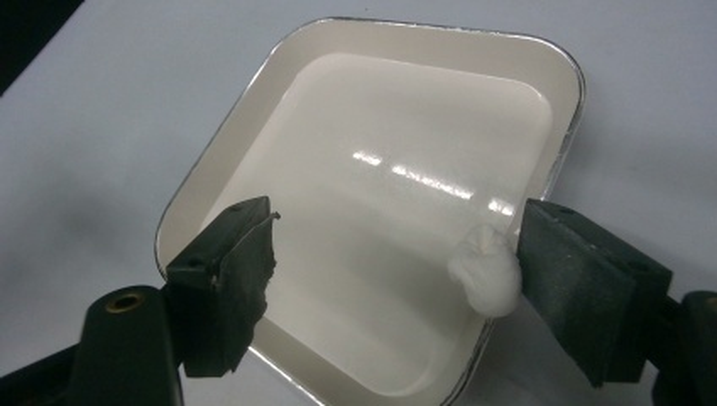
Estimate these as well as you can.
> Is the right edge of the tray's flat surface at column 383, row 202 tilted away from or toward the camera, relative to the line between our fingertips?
Toward
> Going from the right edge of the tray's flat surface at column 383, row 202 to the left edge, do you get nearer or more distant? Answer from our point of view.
More distant
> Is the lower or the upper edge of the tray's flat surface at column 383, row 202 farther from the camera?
Upper
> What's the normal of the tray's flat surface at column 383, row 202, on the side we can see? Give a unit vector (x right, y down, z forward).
[-0.37, -0.39, -0.84]
